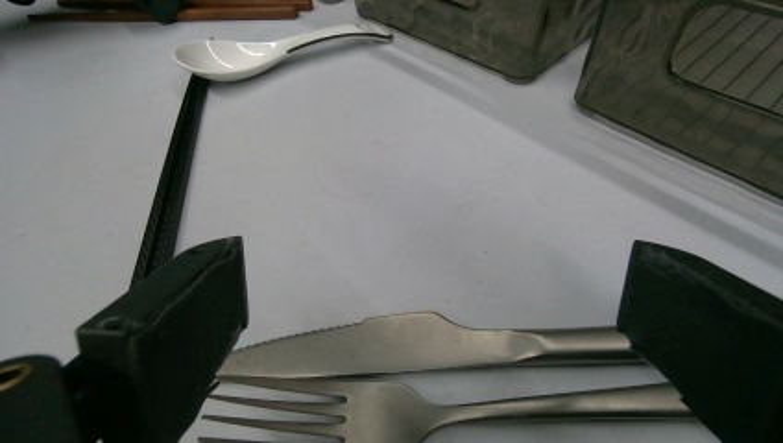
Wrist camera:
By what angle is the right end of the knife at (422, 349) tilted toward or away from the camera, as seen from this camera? 4 degrees toward.
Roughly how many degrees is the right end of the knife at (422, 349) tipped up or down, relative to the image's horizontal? 1 degree up.
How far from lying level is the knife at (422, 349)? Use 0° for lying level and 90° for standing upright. 1 degree.
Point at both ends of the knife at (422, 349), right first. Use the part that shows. (638, 343) and (220, 353)
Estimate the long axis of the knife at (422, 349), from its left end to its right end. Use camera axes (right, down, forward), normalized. x=0.99, y=-0.06, z=-0.12
